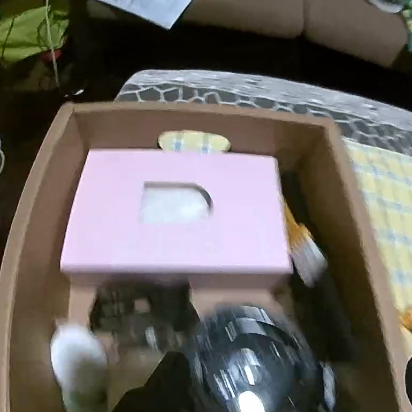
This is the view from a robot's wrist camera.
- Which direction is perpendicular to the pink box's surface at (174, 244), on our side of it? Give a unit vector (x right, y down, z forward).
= [0.08, -0.58, -0.81]
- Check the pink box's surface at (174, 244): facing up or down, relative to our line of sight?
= Up
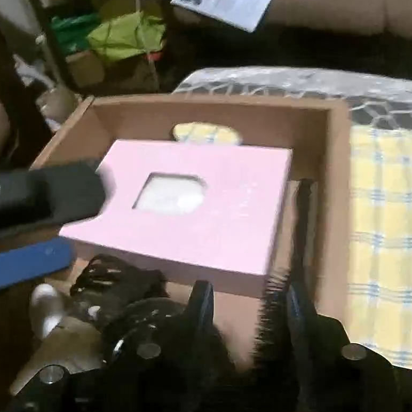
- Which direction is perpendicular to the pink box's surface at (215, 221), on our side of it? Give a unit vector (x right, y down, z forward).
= [-0.21, -0.61, -0.77]
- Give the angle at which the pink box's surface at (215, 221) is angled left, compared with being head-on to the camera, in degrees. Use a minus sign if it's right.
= 13
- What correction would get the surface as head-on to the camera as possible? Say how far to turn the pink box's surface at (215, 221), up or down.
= Turn it down by 35°
